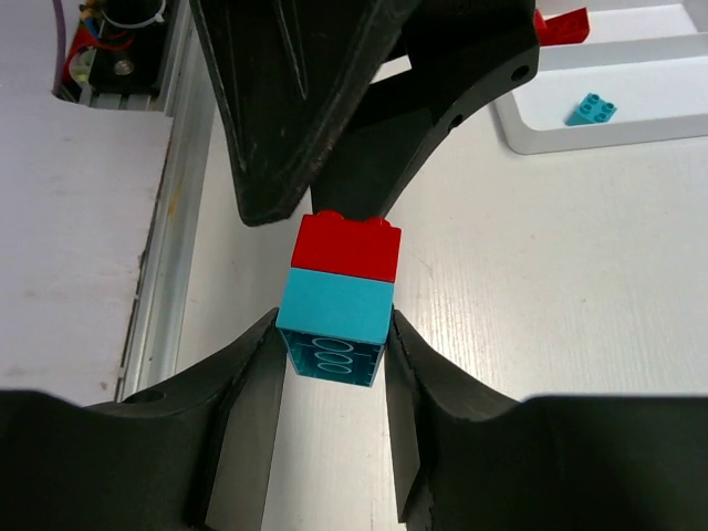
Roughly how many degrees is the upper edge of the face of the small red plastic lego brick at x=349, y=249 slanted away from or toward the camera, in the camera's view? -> Away from the camera by 25 degrees.
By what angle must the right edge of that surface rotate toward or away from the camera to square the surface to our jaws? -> Turn it toward the camera by 3 degrees.
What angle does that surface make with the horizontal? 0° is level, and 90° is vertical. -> 3 degrees.
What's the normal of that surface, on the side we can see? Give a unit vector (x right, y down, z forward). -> [0.06, -0.39, -0.92]
